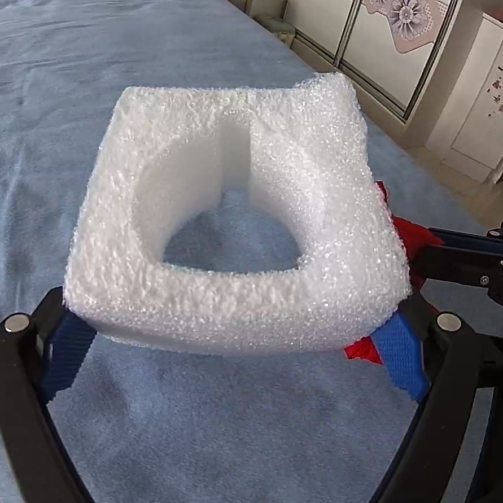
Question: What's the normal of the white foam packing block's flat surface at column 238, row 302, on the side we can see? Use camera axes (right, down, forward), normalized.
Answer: x=0.05, y=-0.37, z=-0.93

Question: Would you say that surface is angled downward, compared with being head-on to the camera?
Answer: No.

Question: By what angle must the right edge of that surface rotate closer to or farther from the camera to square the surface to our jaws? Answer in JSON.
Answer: {"turn": "farther", "degrees": 1}

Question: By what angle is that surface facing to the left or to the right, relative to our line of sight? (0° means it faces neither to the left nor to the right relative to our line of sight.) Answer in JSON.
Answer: {"direction": "right", "degrees": 1}

